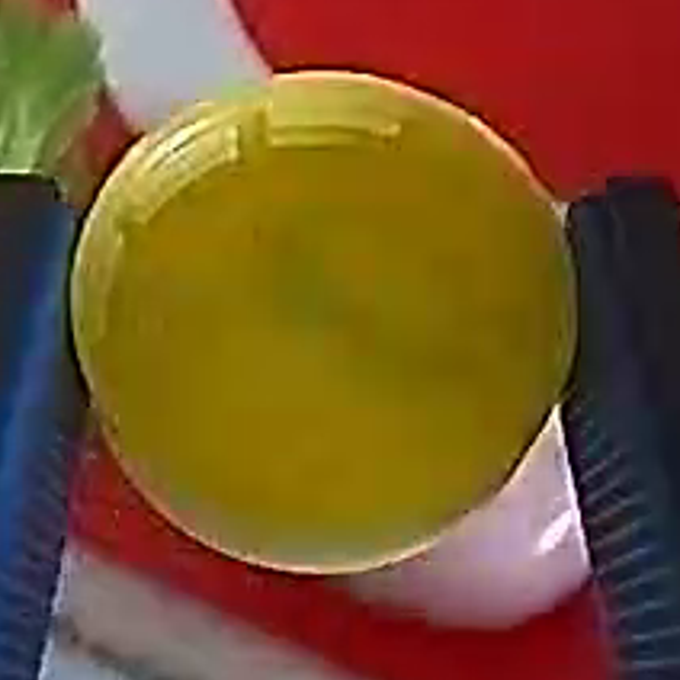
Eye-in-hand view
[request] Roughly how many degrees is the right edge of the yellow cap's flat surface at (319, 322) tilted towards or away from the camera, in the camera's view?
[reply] Towards the camera by 10°
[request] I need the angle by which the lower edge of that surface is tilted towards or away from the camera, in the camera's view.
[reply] Towards the camera by 1°
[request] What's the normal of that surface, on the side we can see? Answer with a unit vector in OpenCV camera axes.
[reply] (-0.17, 0.00, -0.99)
